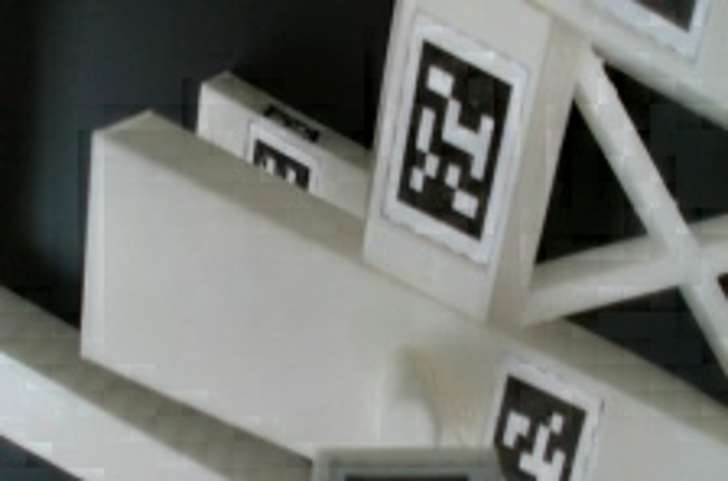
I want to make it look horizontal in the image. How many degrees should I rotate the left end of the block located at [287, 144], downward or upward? turn it 27 degrees down
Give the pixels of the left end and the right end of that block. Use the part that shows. [200, 99] and [368, 186]
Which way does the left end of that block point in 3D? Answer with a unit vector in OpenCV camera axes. [-0.96, -0.27, -0.01]
